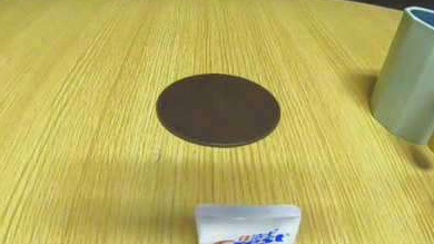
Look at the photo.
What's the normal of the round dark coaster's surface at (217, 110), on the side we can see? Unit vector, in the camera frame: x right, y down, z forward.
(0.07, -0.74, -0.67)

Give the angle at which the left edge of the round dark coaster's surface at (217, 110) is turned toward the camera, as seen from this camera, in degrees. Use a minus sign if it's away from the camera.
6

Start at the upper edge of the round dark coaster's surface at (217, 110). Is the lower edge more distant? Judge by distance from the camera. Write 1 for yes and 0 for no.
0

